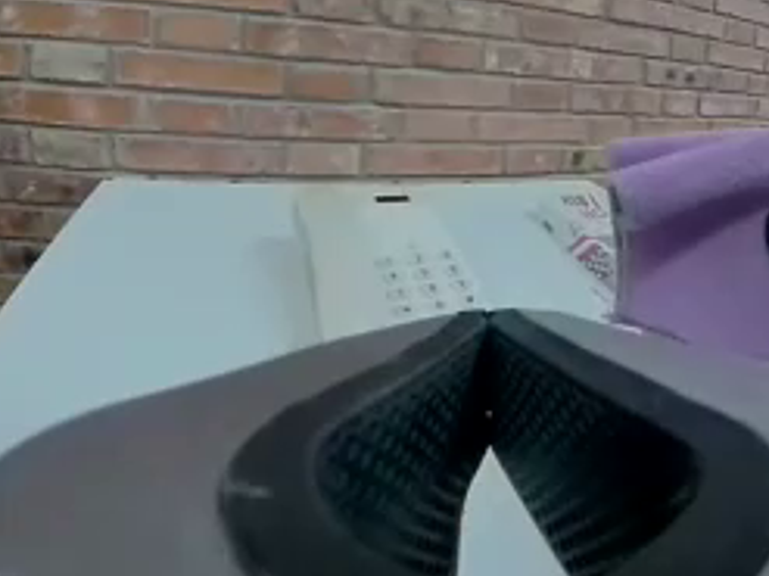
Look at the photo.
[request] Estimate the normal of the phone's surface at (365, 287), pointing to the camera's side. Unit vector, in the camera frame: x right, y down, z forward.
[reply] x=0.36, y=-0.70, z=-0.62
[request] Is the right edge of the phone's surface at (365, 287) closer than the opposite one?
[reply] no
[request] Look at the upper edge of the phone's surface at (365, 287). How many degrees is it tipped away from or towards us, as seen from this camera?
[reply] 48° away
